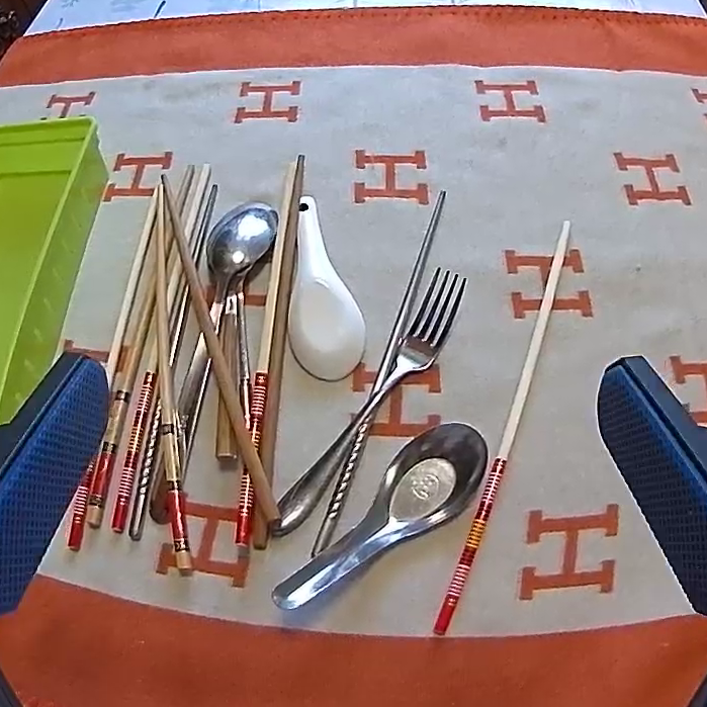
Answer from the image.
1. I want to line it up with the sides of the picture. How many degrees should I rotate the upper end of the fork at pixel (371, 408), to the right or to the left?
turn it left by 37°
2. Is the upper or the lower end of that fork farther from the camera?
upper
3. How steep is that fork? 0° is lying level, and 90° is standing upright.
1°
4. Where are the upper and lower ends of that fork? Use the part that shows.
(466, 277) and (272, 533)
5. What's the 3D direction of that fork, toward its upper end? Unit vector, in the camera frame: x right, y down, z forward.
(0.59, -0.76, 0.27)
